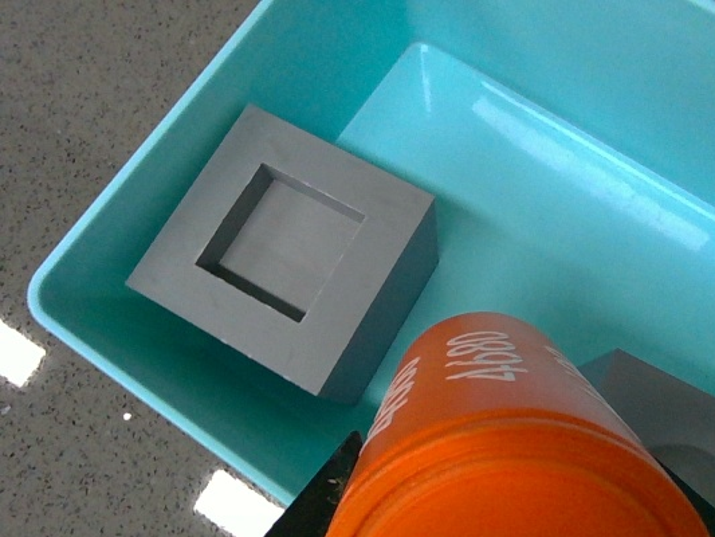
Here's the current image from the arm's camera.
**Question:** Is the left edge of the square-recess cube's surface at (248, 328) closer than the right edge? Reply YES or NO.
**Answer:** NO

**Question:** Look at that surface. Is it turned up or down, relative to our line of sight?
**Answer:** Up

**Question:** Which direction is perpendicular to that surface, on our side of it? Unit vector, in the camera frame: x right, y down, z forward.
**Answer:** (-0.15, -0.33, -0.93)

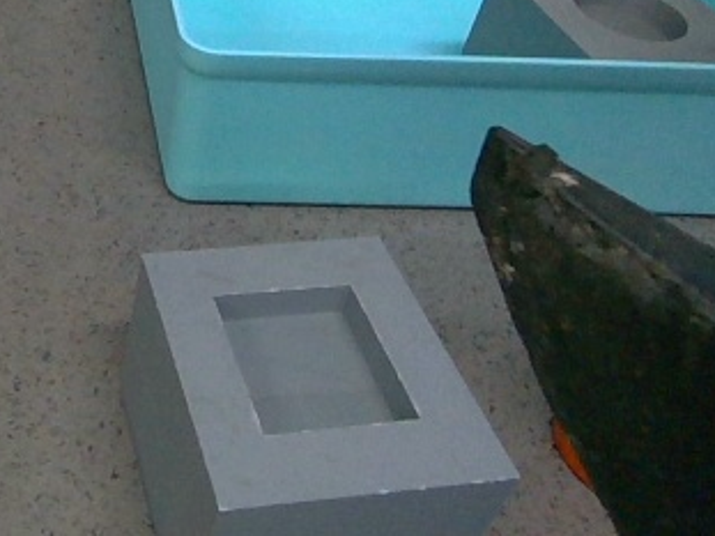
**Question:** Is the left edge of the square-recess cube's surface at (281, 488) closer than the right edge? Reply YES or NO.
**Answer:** YES

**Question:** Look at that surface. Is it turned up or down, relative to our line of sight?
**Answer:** Up

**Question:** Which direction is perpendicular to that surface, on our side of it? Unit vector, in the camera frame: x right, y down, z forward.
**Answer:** (0.28, -0.64, -0.72)

